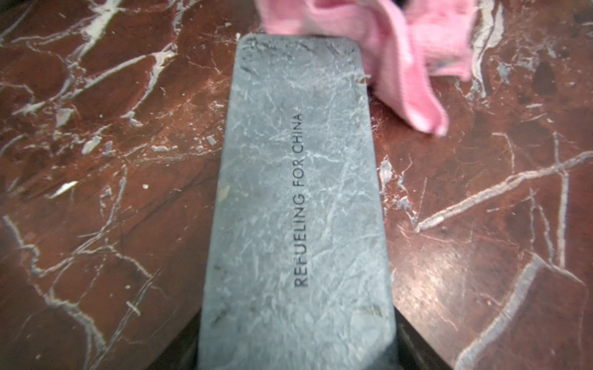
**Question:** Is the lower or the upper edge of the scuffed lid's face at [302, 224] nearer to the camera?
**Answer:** the lower edge

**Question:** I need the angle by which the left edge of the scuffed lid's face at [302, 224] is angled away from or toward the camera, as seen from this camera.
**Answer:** 3 degrees toward the camera

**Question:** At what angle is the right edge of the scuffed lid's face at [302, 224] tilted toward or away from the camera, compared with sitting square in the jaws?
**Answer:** 2 degrees away from the camera

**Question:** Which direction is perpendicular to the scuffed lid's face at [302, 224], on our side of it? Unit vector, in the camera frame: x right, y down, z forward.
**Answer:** [0.03, -0.35, -0.94]

